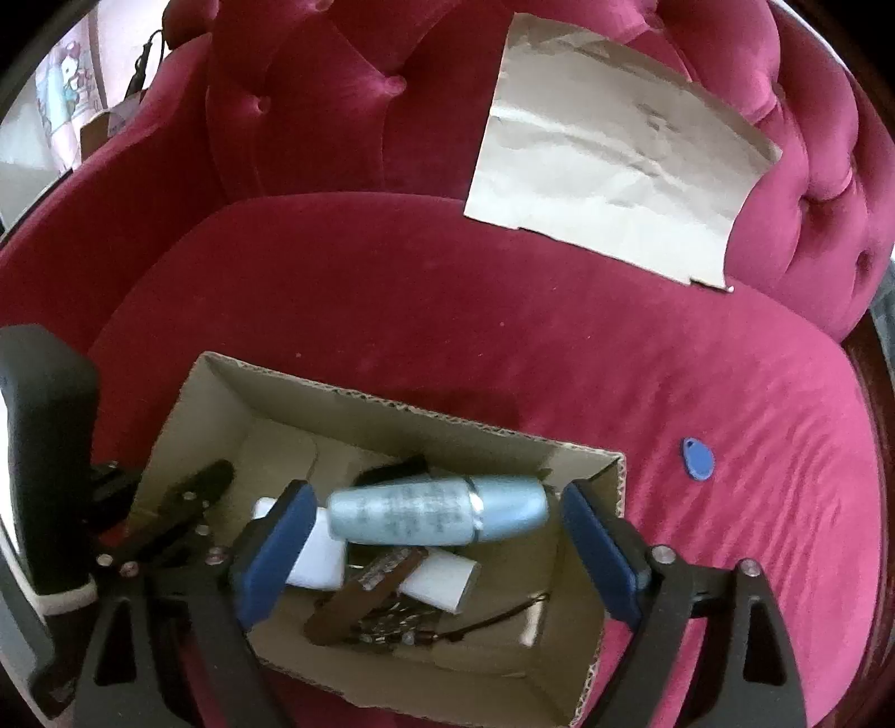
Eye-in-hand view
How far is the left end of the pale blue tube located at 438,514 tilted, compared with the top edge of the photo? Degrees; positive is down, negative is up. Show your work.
Ends: left 327,517; right 547,502
Result: 4
